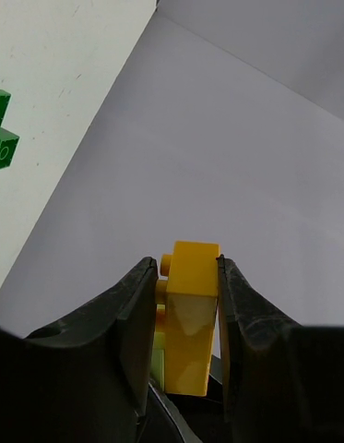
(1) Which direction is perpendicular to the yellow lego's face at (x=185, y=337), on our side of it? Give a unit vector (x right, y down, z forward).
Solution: (-0.08, 0.50, -0.86)
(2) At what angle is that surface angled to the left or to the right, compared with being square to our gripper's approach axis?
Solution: 0°.
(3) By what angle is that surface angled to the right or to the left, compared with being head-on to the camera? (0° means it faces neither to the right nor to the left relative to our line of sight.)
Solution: 4° left.
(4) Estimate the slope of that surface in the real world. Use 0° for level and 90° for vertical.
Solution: 83°.
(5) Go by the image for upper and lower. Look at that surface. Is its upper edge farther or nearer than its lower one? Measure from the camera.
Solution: Nearer.
